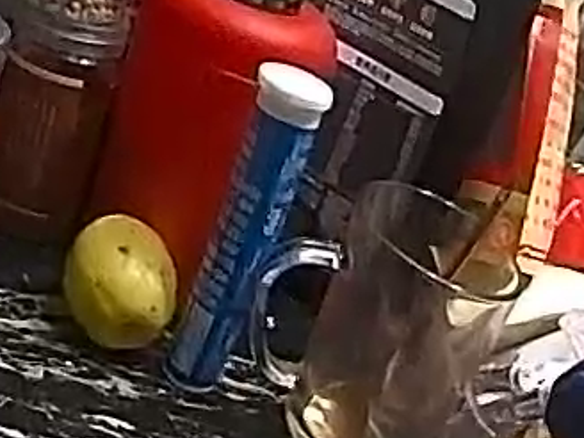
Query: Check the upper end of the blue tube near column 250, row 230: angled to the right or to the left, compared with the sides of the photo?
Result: Right.
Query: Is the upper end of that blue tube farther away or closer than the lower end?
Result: Closer.
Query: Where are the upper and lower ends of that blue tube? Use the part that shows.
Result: column 304, row 69 and column 185, row 388
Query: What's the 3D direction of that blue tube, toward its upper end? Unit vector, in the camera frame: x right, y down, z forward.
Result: (0.37, -0.85, -0.38)
